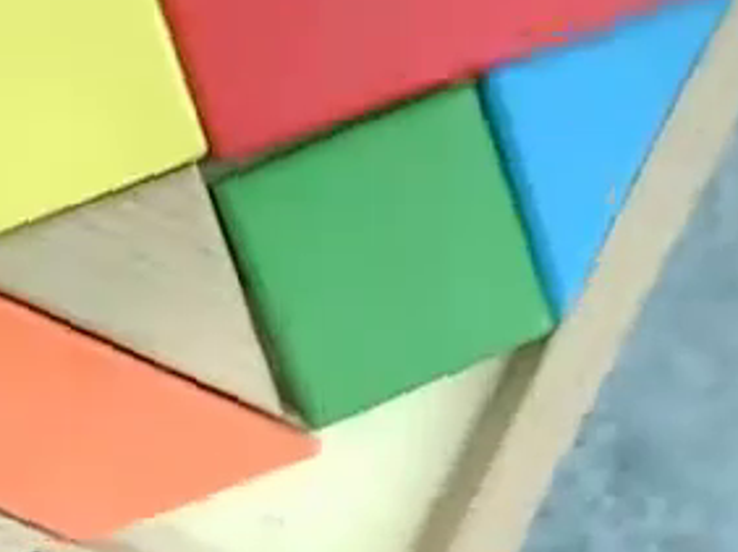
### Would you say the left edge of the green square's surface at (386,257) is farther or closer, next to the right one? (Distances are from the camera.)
Closer

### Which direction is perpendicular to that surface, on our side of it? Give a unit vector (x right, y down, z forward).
[0.31, 0.10, -0.95]

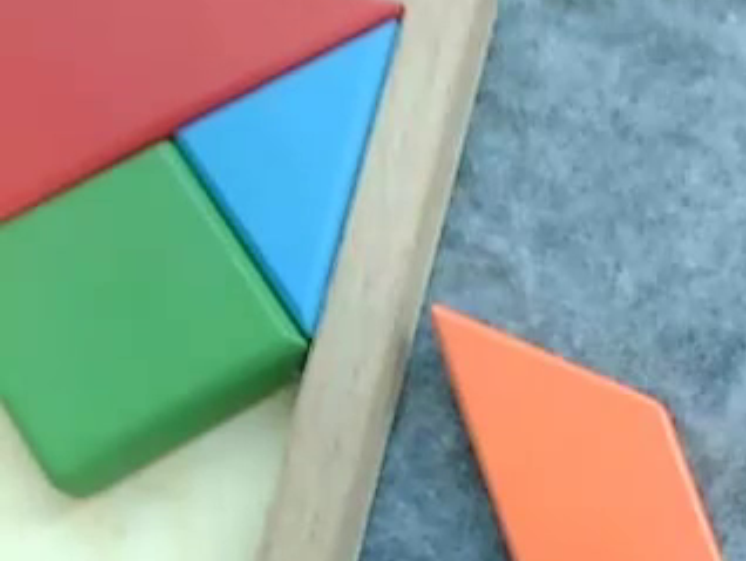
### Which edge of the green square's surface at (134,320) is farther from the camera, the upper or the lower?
Upper

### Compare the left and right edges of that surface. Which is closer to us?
Right

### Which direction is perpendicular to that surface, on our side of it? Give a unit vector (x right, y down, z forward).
[-0.26, -0.42, -0.87]

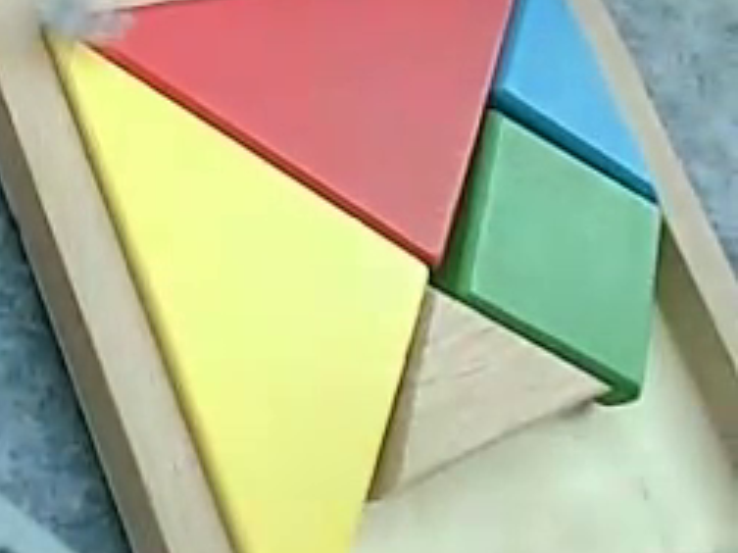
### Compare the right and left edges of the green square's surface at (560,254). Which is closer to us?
Left

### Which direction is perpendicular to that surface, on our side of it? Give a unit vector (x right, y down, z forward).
[0.63, -0.28, -0.72]

